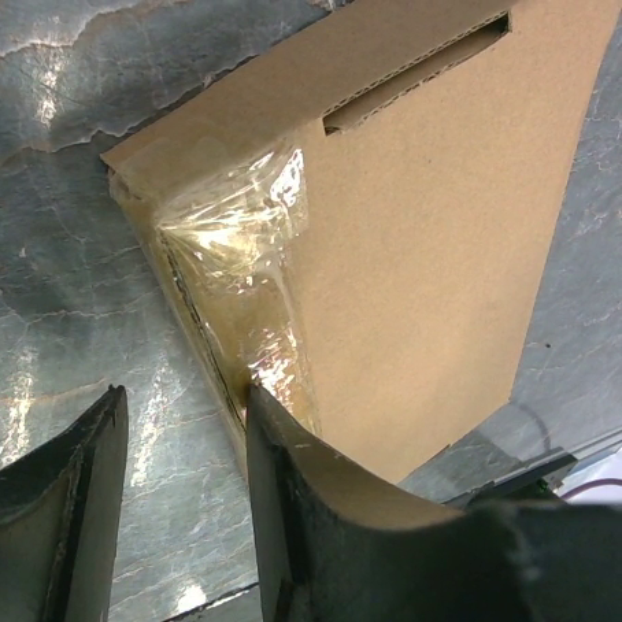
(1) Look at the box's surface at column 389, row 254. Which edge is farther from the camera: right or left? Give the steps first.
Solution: Normal (right, down, forward): x=0.62, y=0.54, z=-0.57
Result: right
